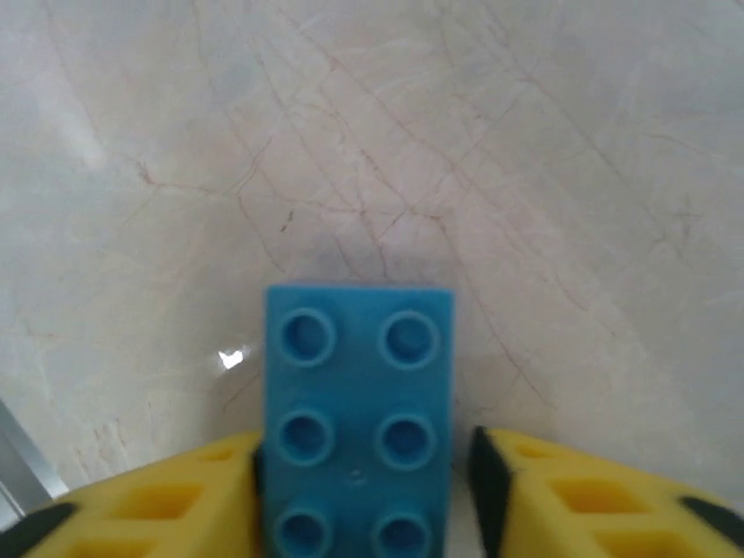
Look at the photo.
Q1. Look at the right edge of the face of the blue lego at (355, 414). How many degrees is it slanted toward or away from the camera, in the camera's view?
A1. 3 deg toward the camera

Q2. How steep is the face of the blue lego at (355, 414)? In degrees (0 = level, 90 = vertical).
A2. 2 deg

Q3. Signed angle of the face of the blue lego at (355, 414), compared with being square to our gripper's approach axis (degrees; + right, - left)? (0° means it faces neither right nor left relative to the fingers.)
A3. 0

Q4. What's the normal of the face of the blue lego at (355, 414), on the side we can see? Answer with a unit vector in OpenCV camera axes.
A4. [-0.01, 0.03, -1.00]

